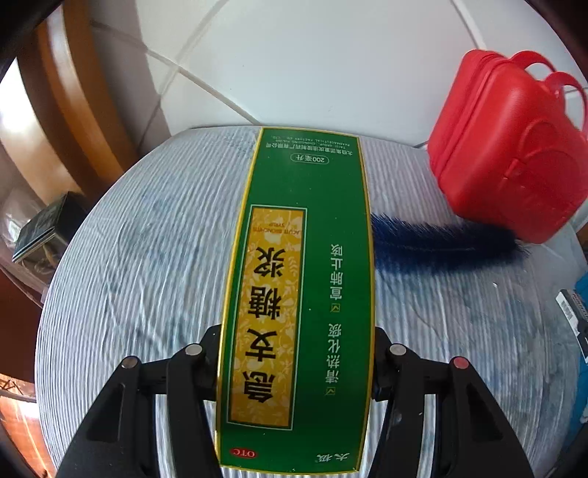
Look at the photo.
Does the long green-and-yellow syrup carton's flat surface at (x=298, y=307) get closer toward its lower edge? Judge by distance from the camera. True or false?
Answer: True
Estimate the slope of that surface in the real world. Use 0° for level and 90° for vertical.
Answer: 5 degrees
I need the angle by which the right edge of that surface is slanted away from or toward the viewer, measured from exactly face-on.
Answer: 3 degrees away
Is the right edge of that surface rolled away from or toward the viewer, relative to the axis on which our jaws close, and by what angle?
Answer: 1 degree away
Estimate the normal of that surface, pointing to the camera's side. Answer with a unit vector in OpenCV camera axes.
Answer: [0.03, -0.45, -0.89]
